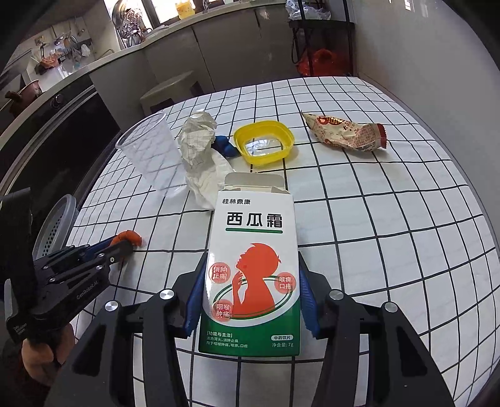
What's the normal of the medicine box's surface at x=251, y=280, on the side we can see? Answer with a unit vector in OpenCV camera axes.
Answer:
x=0.03, y=-0.57, z=-0.82
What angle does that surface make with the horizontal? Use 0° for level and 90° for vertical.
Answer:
15°
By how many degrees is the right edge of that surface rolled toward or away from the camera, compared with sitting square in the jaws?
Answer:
away by 2°
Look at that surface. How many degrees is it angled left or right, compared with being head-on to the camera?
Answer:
right by 2°
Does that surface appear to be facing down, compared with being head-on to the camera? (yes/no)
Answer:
no
